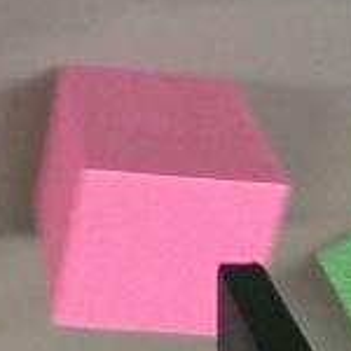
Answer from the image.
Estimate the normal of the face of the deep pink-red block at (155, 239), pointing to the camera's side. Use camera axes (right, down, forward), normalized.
[0.20, 0.57, -0.80]
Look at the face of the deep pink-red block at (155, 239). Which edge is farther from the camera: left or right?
the right edge
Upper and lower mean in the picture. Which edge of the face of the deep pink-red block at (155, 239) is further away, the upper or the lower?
the lower edge
